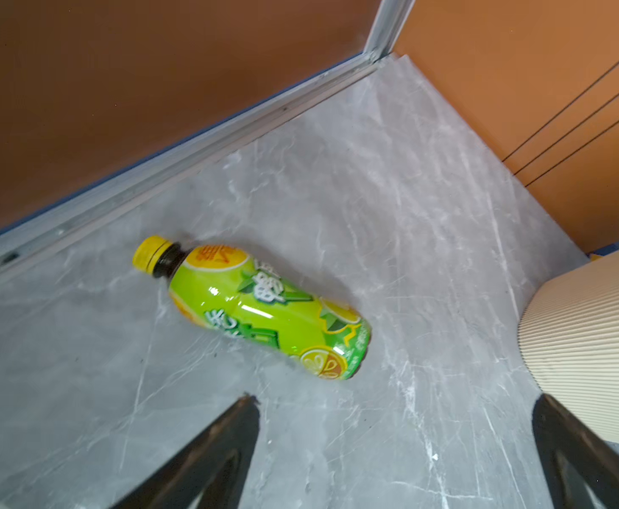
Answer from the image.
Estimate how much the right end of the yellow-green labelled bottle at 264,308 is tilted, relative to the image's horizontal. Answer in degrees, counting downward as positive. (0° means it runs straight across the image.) 26
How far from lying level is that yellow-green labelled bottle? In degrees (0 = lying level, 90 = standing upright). 1 deg
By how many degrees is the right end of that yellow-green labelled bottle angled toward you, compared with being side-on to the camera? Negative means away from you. 4
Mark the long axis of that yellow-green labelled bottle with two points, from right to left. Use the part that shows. 364,356 and 138,247
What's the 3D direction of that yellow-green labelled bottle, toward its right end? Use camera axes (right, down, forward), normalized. (0.88, 0.47, -0.01)
